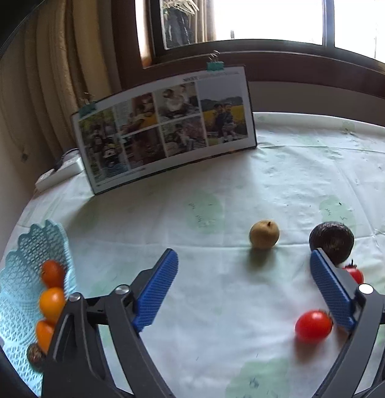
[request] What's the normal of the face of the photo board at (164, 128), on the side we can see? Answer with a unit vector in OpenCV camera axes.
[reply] x=0.09, y=0.39, z=-0.92
